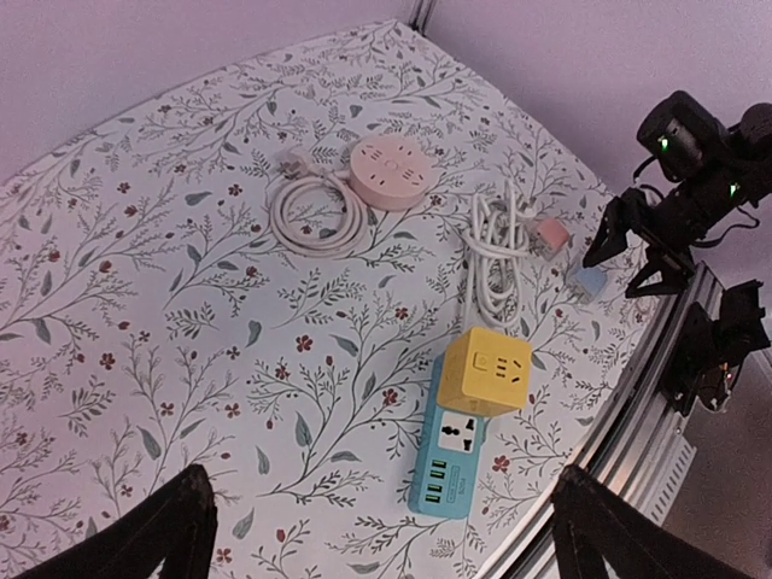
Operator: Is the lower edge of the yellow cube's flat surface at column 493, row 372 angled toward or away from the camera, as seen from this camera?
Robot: Toward the camera.
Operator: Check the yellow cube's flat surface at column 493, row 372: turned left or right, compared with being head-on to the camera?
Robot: Right.
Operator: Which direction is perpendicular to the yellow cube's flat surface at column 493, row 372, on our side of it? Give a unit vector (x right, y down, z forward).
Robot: [0.21, -0.40, -0.89]
